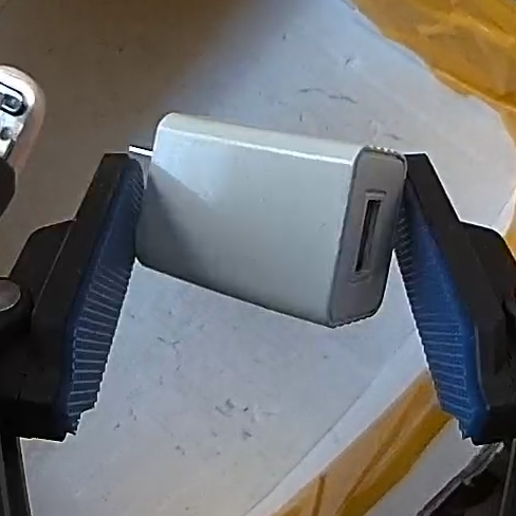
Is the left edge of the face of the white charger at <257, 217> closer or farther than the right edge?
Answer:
Farther.
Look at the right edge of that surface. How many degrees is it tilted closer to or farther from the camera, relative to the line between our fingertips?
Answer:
Closer by 32°.
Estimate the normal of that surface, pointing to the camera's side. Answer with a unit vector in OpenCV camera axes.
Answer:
x=-0.53, y=0.15, z=-0.83
